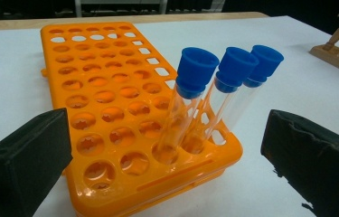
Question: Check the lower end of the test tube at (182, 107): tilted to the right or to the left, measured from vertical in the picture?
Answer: To the left

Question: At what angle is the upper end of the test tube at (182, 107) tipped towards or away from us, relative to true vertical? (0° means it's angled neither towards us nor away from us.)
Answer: Towards us by 5 degrees

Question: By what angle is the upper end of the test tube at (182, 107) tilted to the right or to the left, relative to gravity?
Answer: To the right by 1 degree

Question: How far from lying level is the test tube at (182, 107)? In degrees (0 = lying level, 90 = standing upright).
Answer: 85 degrees

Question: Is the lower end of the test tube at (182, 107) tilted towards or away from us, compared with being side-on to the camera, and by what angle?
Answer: Away from us by 51 degrees

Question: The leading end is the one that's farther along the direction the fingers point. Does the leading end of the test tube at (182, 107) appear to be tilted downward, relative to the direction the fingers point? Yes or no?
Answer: Yes

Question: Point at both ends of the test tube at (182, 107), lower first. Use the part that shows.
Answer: (162, 163) and (203, 49)

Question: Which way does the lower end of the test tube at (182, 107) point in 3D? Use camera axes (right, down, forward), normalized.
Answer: (-0.19, 0.65, 0.73)

